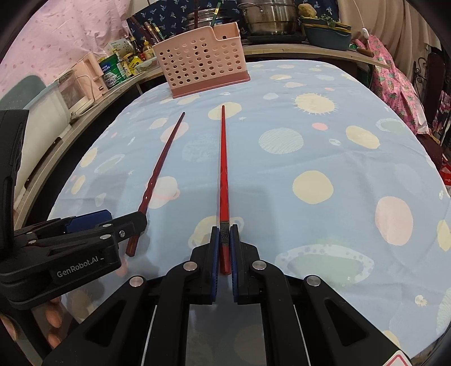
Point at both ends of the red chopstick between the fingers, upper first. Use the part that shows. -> (223, 105) and (225, 274)
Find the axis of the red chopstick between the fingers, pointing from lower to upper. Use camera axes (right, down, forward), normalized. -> [-0.02, -0.76, 0.65]
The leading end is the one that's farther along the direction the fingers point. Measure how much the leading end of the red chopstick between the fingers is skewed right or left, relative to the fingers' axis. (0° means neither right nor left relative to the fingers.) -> Left by 1 degree
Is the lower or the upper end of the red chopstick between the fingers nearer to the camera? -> The lower end
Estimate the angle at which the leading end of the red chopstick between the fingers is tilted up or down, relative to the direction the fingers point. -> Up by 36 degrees
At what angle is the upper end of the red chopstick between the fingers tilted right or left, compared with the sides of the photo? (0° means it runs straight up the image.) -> Left by 1 degree
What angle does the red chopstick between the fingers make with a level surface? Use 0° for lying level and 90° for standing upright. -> 1 degree
